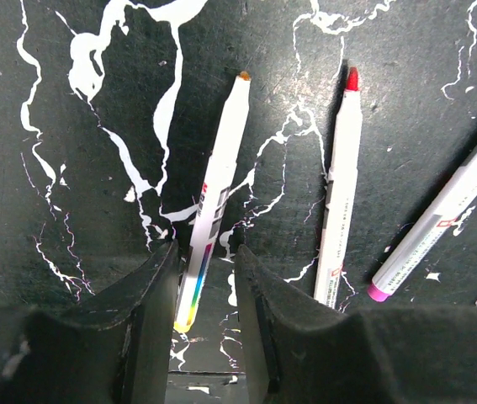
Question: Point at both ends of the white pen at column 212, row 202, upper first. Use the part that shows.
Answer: column 245, row 72 and column 180, row 332

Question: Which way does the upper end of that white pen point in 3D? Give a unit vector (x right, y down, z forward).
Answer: x=0.25, y=-0.83, z=-0.50

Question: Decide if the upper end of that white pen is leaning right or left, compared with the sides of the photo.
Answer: right

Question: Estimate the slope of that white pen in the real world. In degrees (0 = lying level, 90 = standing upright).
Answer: 3°

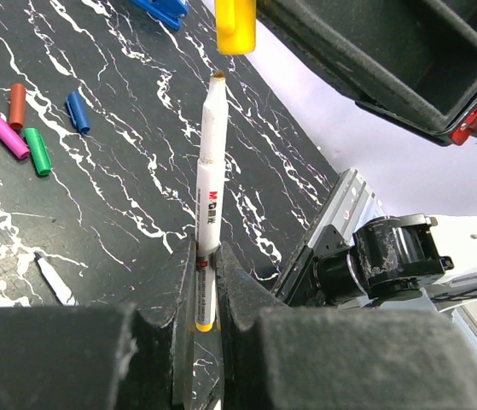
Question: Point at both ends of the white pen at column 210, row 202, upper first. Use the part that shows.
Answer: column 217, row 71 and column 203, row 331

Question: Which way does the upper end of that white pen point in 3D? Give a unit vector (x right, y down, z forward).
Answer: x=0.09, y=-0.84, z=-0.54

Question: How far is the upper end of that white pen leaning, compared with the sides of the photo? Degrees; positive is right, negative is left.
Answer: 3

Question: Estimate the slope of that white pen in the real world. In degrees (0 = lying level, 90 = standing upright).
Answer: 49°

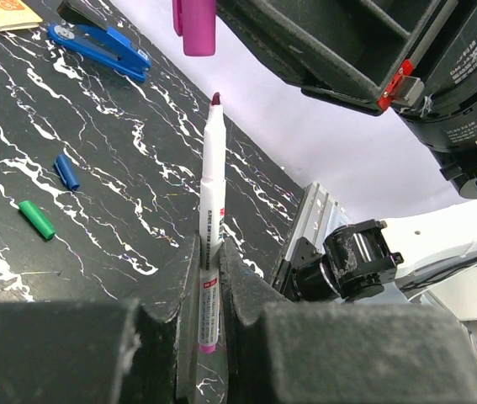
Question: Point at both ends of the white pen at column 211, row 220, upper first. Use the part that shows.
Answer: column 215, row 92 and column 207, row 353

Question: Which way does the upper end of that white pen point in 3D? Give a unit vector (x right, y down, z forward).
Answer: x=0.06, y=-0.91, z=-0.41

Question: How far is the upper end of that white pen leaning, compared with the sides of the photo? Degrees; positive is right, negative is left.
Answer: 2

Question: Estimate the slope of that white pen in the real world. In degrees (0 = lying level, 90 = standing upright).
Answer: 49°

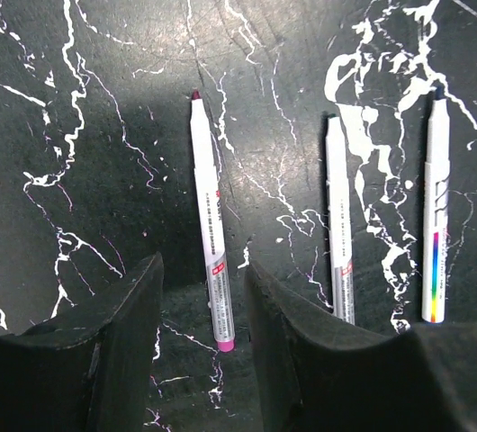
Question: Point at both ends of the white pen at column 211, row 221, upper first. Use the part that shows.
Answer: column 196, row 91 and column 225, row 351

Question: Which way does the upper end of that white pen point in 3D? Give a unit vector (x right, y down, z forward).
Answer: x=-0.08, y=-0.95, z=-0.30

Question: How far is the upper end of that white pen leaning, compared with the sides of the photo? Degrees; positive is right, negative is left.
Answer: -6

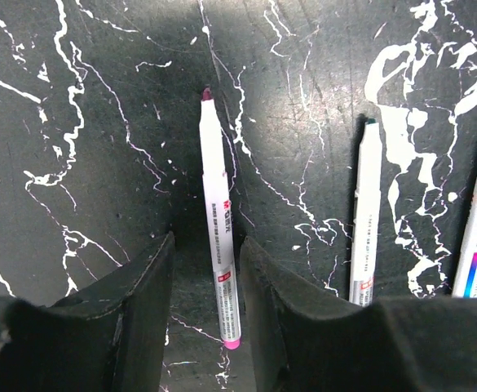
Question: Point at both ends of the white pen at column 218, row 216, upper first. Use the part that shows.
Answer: column 205, row 88 and column 232, row 349

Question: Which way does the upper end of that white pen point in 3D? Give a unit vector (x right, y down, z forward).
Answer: x=-0.06, y=-0.90, z=-0.43

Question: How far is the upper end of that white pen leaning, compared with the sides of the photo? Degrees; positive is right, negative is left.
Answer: -6

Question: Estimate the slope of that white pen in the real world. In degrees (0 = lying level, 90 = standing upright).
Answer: 1°

